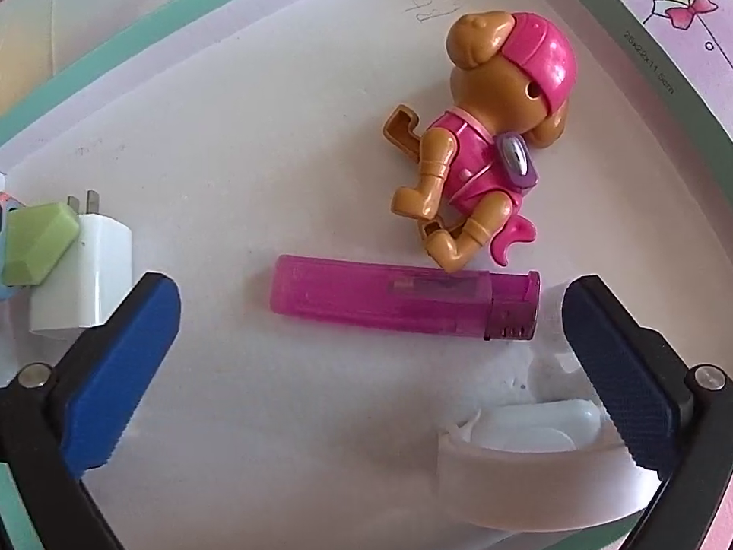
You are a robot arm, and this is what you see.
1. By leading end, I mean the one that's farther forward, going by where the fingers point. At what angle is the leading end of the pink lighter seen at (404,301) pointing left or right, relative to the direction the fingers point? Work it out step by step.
Ends: left (271,279); right (537,314)
Axis, right to left (right, down, forward): [-0.96, -0.14, 0.25]
Fingers: [0.00, -0.52, 0.86]
Result: 73 deg left
